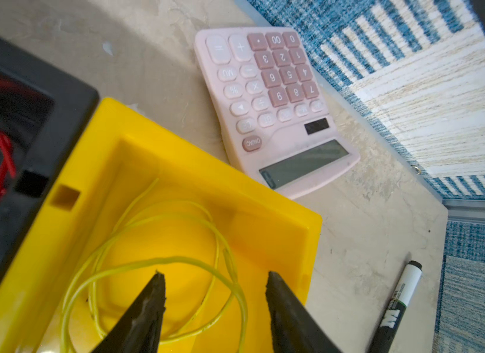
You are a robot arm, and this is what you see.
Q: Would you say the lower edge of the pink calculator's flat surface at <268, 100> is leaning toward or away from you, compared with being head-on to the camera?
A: Toward me.
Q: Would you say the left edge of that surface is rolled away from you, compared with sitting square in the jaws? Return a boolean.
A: False
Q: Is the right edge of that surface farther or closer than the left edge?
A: Farther.
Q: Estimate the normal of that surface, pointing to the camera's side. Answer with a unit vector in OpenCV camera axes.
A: x=0.48, y=-0.17, z=-0.86
